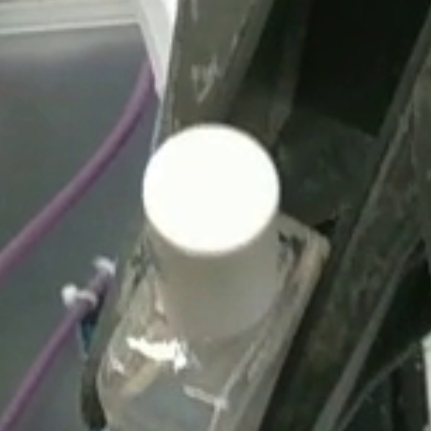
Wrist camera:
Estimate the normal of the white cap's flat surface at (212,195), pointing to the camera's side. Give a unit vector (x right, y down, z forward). x=-0.06, y=-0.38, z=-0.92
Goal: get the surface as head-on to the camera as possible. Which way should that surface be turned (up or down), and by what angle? turn it down by 23 degrees
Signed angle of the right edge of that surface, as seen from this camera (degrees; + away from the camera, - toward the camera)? -4
